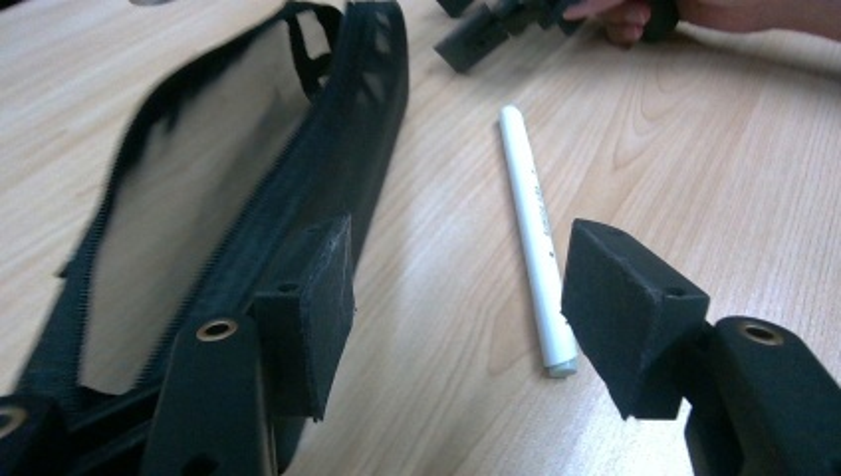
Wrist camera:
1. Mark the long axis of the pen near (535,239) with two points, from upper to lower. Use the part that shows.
(508,105) and (563,377)
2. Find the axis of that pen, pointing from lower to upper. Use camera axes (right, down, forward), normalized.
x=-0.02, y=-0.82, z=0.57
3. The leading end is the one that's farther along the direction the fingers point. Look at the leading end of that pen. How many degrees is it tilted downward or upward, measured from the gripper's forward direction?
38 degrees up.
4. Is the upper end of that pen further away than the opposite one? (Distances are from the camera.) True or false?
True.
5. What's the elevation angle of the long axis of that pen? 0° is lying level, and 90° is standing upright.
1 degree.
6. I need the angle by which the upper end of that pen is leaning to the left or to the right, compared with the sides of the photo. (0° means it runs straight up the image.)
12 degrees left.
